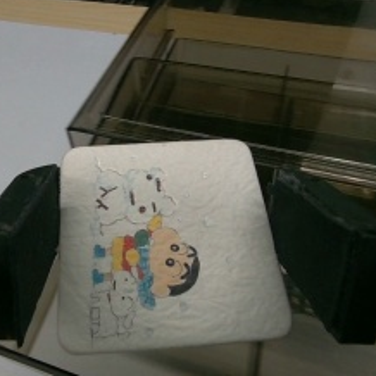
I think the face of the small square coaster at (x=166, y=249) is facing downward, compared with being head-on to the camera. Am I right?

No.

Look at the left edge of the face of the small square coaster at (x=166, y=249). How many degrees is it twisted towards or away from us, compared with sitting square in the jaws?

1° away.

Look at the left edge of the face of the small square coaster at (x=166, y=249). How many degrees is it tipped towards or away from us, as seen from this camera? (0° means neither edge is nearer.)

5° towards.

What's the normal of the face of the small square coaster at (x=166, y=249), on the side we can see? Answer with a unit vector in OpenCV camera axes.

x=0.13, y=-0.36, z=-0.92

